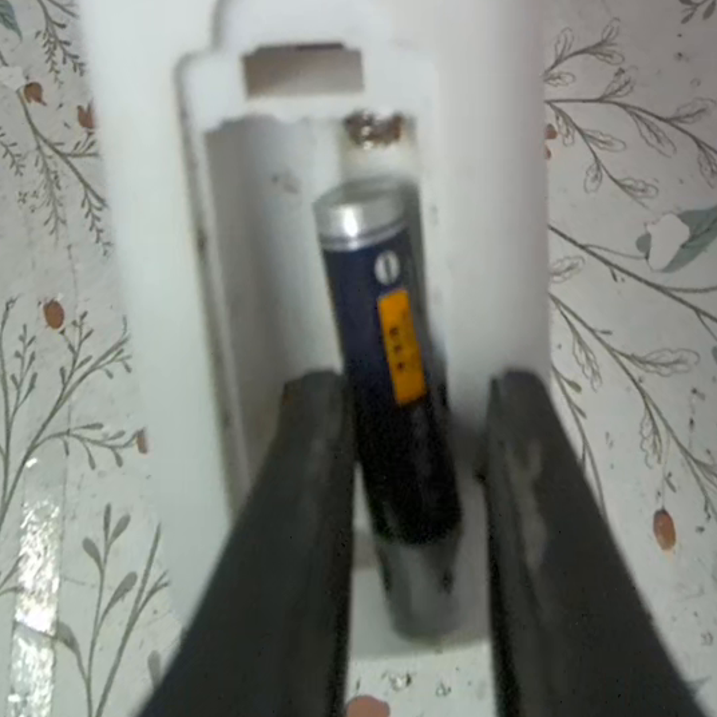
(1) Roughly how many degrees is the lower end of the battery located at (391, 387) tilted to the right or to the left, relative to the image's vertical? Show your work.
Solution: Ends: lower (431, 637); upper (357, 179)
Result: to the right by 9°
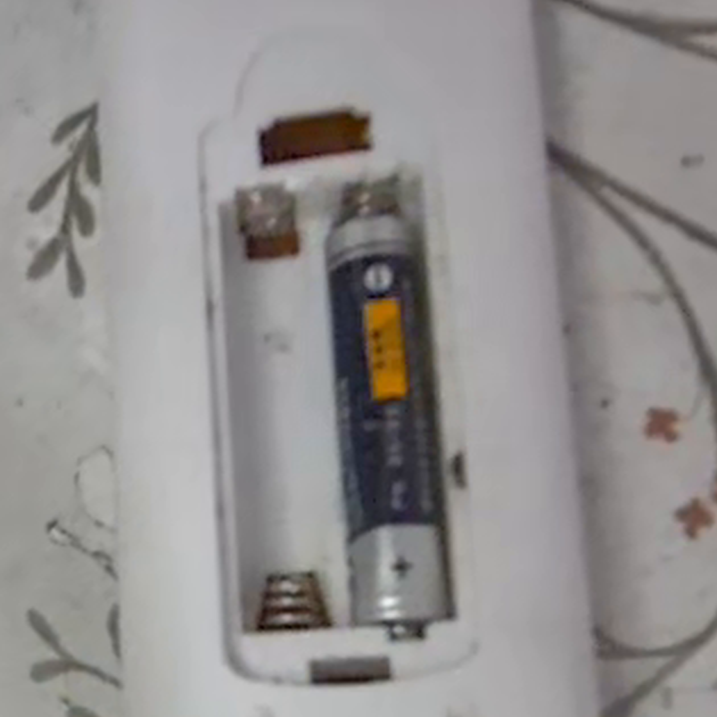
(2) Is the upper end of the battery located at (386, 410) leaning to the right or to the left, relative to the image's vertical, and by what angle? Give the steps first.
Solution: Ends: upper (369, 177); lower (402, 636)
Result: to the left by 4°
